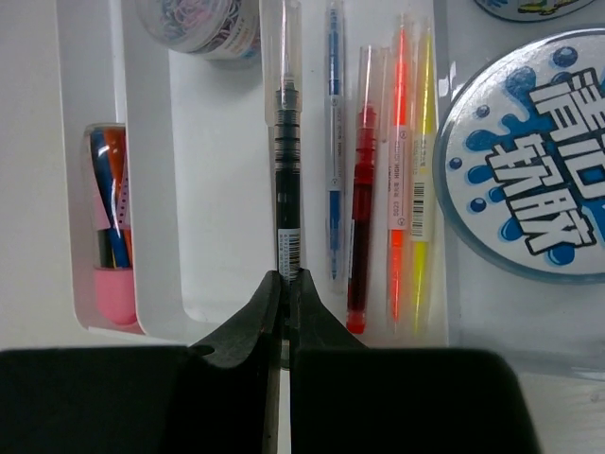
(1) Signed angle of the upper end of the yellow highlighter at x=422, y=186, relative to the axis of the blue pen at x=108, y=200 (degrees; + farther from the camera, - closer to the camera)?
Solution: 6
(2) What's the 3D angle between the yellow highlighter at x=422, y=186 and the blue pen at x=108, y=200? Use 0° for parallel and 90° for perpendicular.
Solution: 9 degrees
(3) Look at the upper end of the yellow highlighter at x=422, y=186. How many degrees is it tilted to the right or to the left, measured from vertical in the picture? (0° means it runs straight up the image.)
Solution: right by 1 degree
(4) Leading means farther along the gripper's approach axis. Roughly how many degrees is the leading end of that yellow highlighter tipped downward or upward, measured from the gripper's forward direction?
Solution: up by 43 degrees
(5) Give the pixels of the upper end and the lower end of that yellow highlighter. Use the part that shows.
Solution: x=425, y=21 and x=418, y=338
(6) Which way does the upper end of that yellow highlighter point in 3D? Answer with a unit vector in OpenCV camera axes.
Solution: x=0.01, y=-1.00, z=-0.05
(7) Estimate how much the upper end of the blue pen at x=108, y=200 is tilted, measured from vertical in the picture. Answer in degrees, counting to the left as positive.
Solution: 11
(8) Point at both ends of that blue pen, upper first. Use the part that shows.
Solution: x=94, y=129 and x=122, y=268
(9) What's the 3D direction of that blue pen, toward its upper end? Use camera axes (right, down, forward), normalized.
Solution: x=-0.14, y=-0.98, z=-0.11
